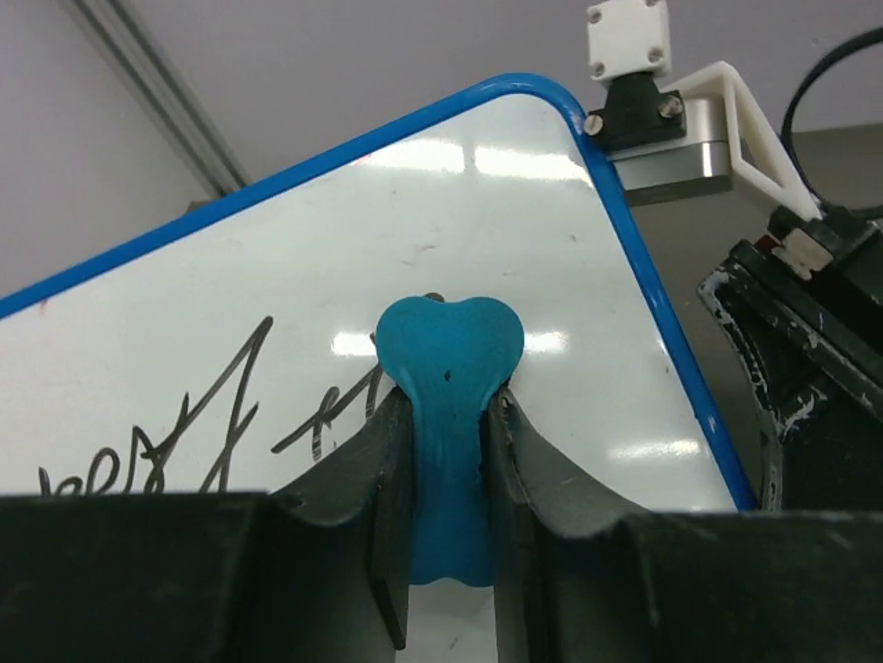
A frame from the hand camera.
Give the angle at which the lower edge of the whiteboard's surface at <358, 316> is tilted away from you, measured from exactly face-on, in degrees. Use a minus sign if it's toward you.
-3
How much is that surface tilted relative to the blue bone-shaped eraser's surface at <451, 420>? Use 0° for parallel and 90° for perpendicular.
13°
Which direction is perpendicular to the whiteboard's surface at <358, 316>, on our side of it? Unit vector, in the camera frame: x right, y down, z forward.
[-0.05, -0.03, -1.00]
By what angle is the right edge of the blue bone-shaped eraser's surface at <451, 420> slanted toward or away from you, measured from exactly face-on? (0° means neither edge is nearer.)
toward by 2°
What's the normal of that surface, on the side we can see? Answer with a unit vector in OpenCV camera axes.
[-0.06, -0.24, -0.97]
